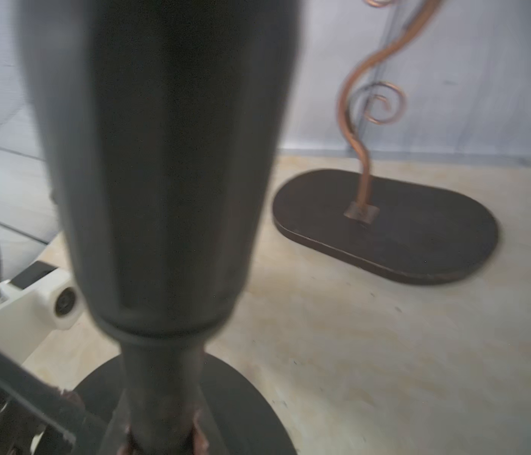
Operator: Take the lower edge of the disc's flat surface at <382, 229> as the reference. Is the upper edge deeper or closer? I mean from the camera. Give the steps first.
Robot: Normal (right, down, forward): x=-0.13, y=-0.65, z=-0.75
Result: deeper
